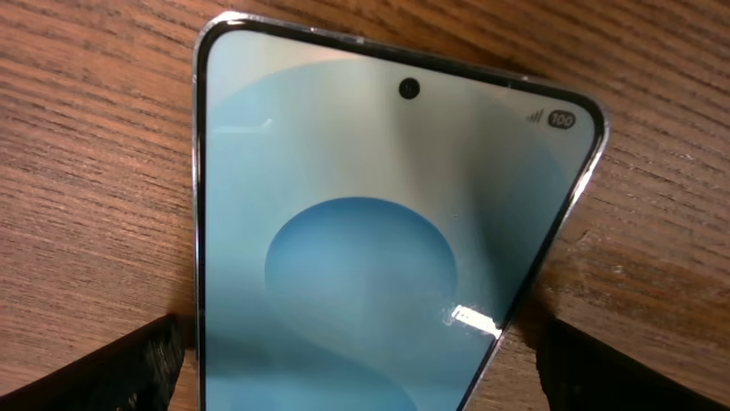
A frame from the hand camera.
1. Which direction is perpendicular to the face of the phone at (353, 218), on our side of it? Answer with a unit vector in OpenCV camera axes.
[0.01, 0.43, -0.90]
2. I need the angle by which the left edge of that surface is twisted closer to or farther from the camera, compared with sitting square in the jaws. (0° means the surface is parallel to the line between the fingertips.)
Closer by 1°
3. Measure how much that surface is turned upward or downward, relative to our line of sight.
Down by 28°
